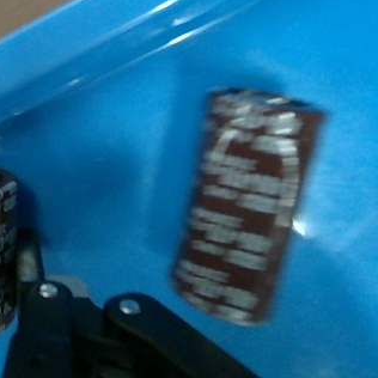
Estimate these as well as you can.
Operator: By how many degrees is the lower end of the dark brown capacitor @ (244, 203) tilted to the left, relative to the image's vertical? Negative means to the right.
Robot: 16
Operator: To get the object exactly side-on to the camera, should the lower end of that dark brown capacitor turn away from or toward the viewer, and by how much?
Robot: Turn it toward the viewer by 20°.
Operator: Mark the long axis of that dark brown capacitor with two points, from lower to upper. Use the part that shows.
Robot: (212, 314) and (274, 94)
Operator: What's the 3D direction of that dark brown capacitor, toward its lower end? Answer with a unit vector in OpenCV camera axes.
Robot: [-0.24, 0.91, 0.33]
